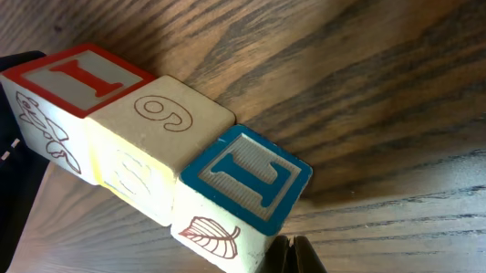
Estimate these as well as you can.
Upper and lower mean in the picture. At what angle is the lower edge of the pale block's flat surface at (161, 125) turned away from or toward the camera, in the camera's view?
43 degrees toward.
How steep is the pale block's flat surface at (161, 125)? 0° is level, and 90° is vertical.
86 degrees.
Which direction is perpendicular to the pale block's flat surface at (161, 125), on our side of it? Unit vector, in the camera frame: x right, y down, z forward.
x=0.18, y=-0.66, z=-0.73
